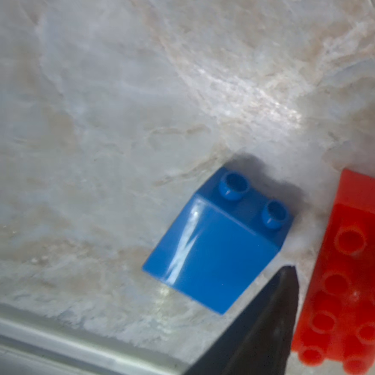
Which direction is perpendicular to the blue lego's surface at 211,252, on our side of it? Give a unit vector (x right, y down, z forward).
[-0.51, 0.49, -0.71]
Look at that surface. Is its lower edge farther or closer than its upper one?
Farther
